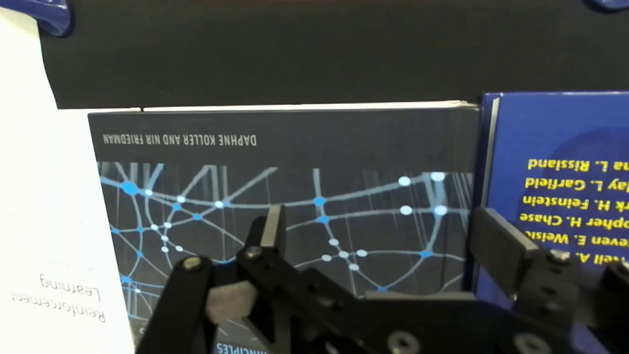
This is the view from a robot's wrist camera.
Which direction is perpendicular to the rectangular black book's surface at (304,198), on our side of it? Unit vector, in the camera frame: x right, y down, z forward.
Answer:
(-0.26, 0.26, -0.93)
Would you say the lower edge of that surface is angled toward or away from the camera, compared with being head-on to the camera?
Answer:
Away.
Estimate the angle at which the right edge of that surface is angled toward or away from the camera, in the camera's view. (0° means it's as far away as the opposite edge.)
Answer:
18 degrees toward.
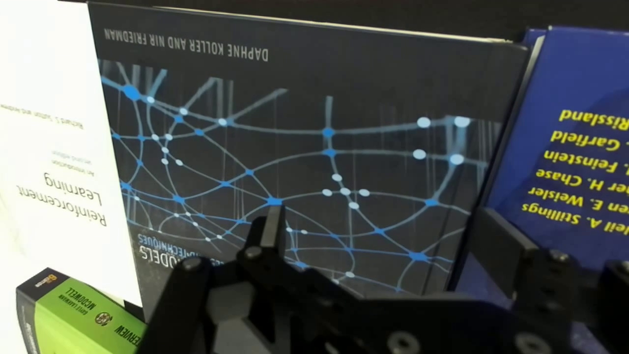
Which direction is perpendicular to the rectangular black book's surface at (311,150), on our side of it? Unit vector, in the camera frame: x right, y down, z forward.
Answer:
(-0.33, 0.37, -0.87)
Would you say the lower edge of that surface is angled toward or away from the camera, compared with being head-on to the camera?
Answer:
Away.
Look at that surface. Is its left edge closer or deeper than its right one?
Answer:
Deeper.
